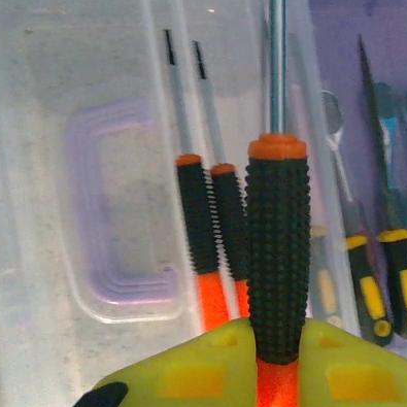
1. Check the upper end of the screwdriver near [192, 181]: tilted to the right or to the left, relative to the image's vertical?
to the left
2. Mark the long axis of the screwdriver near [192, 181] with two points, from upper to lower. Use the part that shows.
[167, 29] and [218, 328]
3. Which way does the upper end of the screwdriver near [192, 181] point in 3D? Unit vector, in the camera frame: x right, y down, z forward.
[-0.17, -0.98, 0.05]
